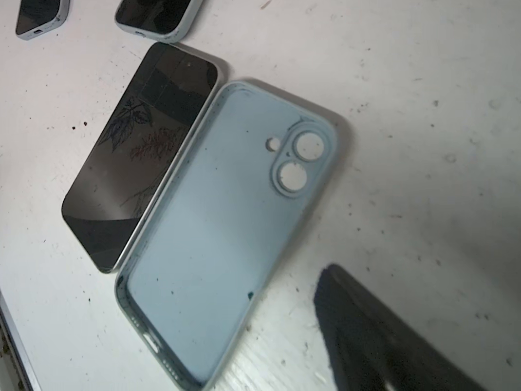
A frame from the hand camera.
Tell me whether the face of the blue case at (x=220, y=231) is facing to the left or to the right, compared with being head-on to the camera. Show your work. Normal (right, down, forward): [-0.25, -0.09, -0.97]
Result: to the left
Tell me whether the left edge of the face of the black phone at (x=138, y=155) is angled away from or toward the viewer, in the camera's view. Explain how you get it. Normal (right, down, forward): [-0.28, -0.08, -0.96]
Result: away from the viewer
